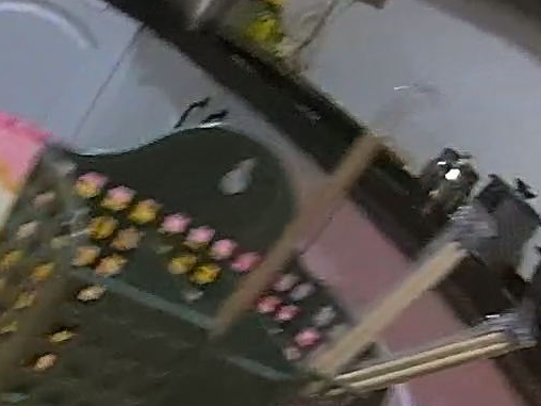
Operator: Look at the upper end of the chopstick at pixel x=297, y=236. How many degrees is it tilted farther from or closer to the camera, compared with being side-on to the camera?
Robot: 14° closer to the camera
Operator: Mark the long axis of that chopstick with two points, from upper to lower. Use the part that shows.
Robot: x=379, y=134 and x=210, y=335
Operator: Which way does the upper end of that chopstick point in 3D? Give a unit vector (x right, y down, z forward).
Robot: [0.62, -0.75, -0.22]
